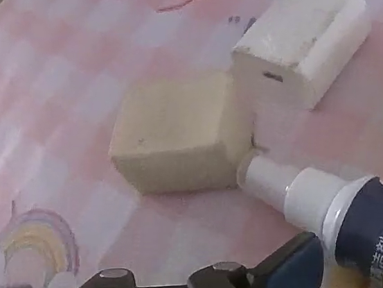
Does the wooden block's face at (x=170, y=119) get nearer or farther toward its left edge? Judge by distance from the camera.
farther
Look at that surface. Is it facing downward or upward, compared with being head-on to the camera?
up
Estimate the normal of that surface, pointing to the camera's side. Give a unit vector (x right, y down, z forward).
[-0.39, -0.50, -0.78]
